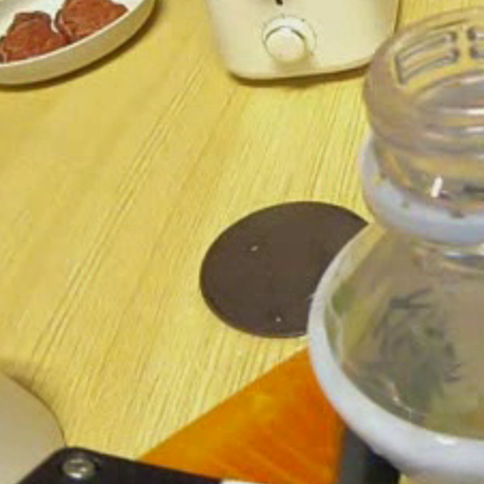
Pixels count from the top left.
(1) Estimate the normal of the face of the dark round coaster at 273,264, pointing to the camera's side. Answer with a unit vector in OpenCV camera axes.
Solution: x=-0.28, y=-0.68, z=-0.67
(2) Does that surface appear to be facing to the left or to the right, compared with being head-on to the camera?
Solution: to the left
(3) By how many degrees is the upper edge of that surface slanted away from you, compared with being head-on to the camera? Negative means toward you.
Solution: 43
